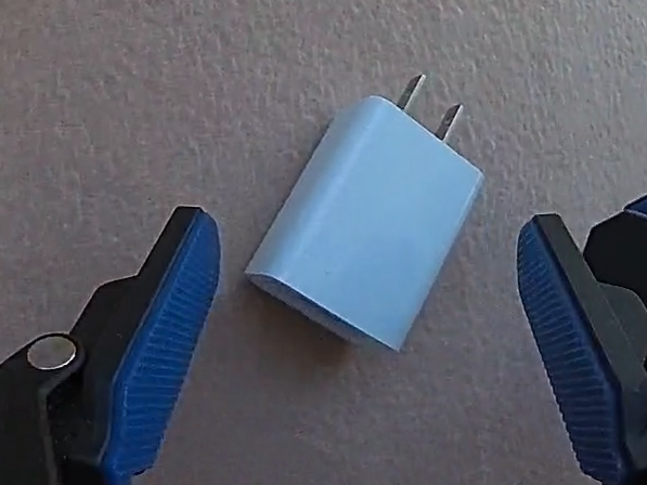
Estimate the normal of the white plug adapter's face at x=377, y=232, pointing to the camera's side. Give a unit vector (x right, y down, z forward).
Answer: [0.39, -0.08, -0.92]
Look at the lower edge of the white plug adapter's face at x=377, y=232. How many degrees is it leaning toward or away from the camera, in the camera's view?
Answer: toward by 6°
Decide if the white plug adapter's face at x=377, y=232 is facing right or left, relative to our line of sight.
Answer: right
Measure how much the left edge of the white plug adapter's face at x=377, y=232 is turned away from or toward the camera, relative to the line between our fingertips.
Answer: toward by 26°
